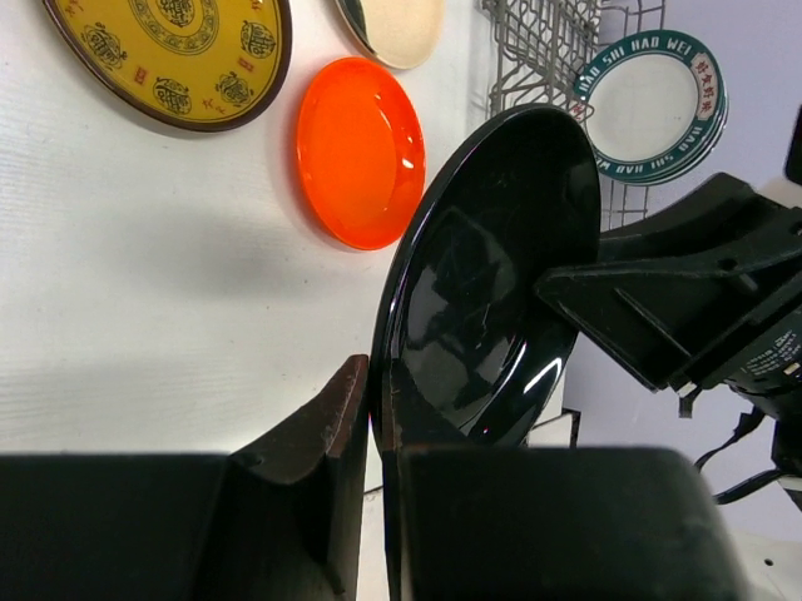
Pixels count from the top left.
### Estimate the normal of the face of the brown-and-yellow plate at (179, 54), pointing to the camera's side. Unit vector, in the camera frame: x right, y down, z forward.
[0.77, 0.06, -0.63]

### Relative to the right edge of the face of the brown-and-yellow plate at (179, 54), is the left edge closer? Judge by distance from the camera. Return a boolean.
True

